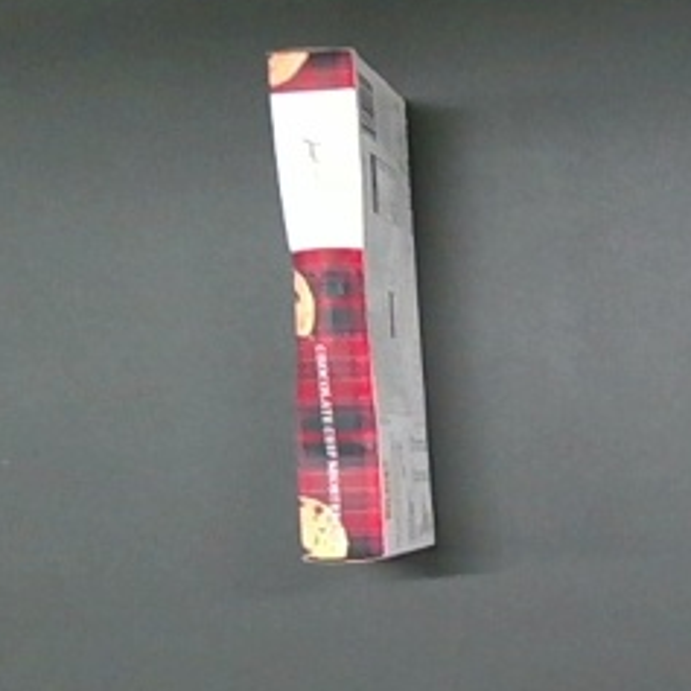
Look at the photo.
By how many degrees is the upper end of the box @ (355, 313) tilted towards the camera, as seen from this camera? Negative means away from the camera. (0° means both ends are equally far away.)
-7
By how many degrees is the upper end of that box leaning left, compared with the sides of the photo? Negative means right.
5
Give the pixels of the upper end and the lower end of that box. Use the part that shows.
(332, 47) and (376, 558)
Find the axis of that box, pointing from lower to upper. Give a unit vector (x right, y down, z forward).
[-0.06, -0.99, 0.09]
